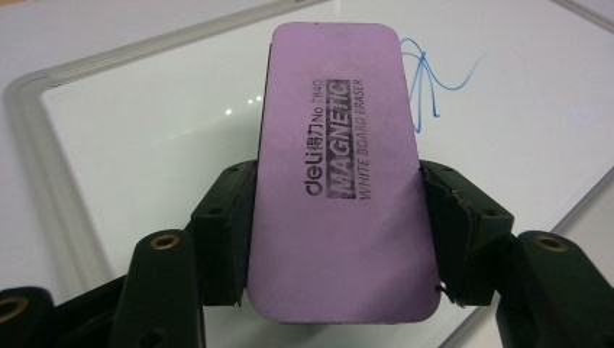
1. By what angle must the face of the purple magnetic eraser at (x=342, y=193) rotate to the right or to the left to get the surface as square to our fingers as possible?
Turn it to the left by 3°
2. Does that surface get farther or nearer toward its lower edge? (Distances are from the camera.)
Nearer
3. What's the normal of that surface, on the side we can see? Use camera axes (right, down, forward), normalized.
(0.04, -0.41, -0.91)
